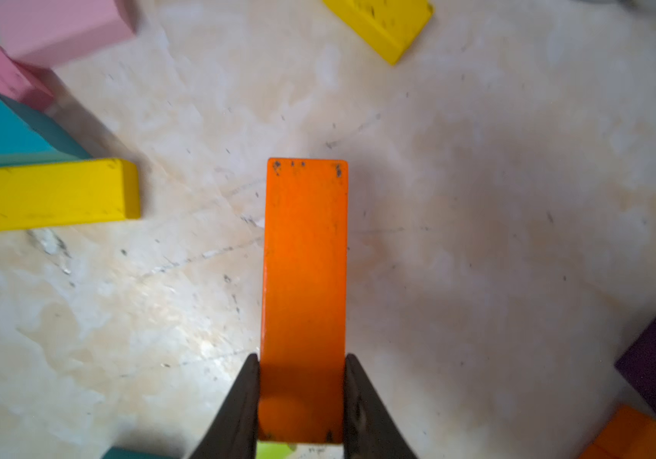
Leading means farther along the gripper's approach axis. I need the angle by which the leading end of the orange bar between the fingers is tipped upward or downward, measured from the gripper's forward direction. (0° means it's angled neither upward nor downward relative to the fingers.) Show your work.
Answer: Ends: upper (309, 159); lower (299, 444)
Axis, lower to upper (right, down, forward): x=0.03, y=-0.99, z=0.10
Fingers: x=-0.12, y=-0.45, z=0.88
Result: 57 deg up
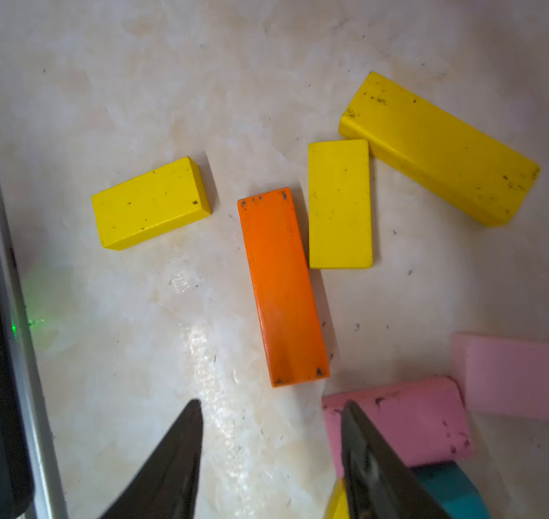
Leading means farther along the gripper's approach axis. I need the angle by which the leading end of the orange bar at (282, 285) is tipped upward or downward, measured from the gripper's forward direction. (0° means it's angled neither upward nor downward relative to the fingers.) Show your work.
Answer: Ends: upper (265, 192); lower (300, 383)
Axis, lower to upper (right, down, forward): x=-0.19, y=-0.97, z=0.13
Fingers: x=-0.02, y=-0.45, z=0.89
Result: 55 deg up
